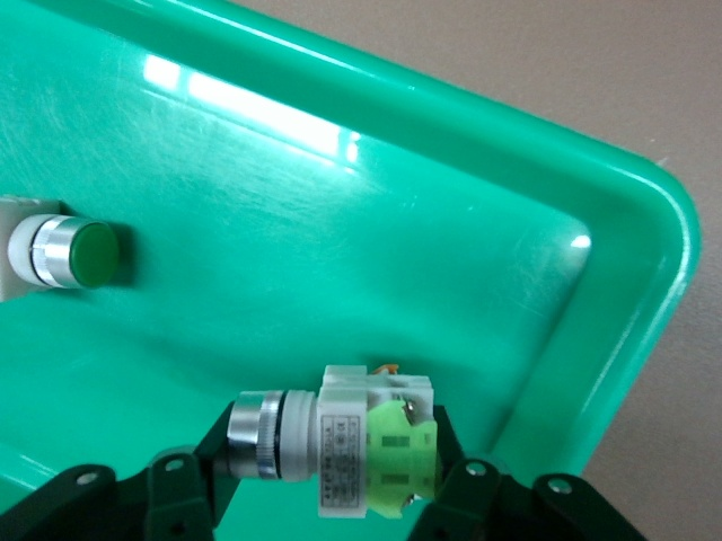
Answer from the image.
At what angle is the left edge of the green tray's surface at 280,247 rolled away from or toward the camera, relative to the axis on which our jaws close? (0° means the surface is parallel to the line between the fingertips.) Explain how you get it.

Normal (right, down, forward): x=-0.14, y=0.19, z=-0.97
Line between the fingertips: x=1.00, y=-0.02, z=-0.01
Result: 8° away

